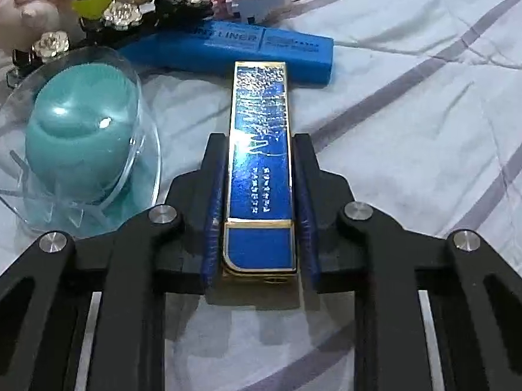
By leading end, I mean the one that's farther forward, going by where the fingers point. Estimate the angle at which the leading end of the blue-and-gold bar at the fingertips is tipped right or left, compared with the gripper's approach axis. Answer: 1 degree right
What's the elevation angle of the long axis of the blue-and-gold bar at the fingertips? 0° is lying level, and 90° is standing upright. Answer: 6 degrees
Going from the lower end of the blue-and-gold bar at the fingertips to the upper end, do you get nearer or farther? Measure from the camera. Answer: farther
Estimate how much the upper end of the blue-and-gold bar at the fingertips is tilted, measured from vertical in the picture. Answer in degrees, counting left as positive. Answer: -1
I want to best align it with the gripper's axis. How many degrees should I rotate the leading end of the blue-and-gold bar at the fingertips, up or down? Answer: turn it 23 degrees down
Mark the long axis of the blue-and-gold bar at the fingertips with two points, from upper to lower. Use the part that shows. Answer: (262, 61) and (258, 279)
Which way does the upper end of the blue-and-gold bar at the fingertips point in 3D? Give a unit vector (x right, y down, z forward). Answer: [0.01, -0.87, 0.50]
